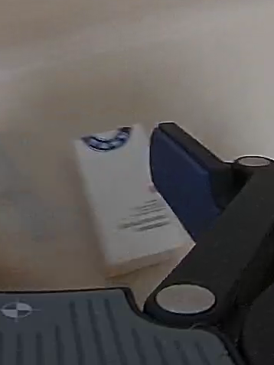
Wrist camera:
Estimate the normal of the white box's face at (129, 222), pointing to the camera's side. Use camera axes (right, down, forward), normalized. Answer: (-0.02, -0.40, -0.91)
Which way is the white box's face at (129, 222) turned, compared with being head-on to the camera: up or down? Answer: Up
